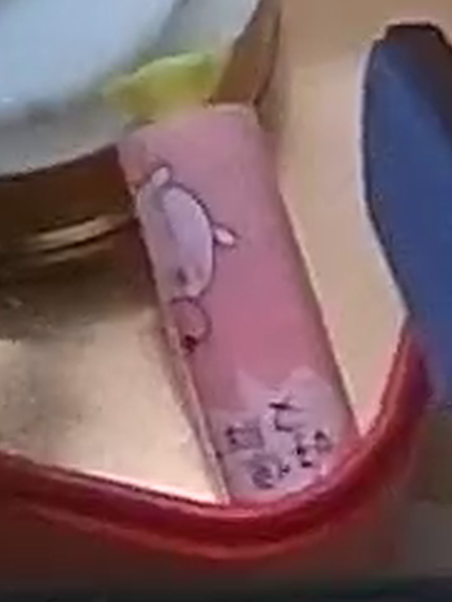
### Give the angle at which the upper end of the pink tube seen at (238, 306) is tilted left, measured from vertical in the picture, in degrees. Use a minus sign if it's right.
18

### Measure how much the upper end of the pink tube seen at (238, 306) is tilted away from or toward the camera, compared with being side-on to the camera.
Away from the camera by 7 deg.

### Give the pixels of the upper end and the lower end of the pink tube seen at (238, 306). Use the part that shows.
(175, 109) and (301, 502)

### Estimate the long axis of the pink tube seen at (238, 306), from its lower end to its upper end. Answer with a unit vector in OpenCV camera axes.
x=-0.30, y=-0.95, z=0.12

